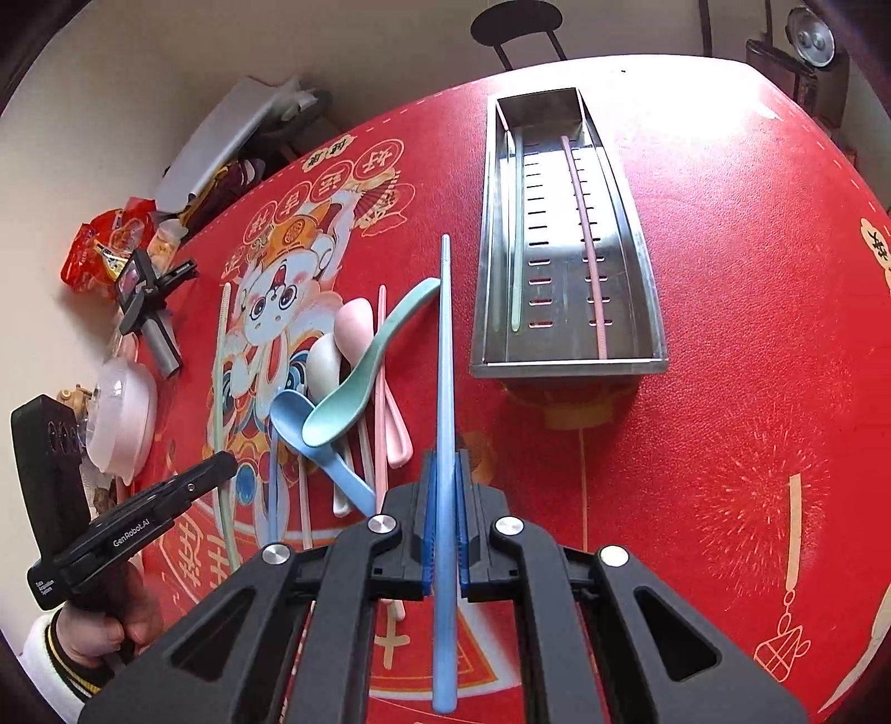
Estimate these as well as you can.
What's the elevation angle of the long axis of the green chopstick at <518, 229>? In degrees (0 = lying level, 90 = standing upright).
0°
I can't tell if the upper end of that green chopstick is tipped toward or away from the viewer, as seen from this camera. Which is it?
Away
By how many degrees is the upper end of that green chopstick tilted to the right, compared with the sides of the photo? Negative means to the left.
1
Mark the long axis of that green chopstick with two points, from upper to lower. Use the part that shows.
<517, 128> and <514, 332>
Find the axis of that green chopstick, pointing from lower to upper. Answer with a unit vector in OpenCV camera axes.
(0.13, -0.94, 0.32)
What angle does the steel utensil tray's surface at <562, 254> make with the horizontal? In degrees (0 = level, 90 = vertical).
1°
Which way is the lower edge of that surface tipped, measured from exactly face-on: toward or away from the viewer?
Toward
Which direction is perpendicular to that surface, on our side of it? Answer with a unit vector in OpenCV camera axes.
(-0.38, -0.34, -0.86)
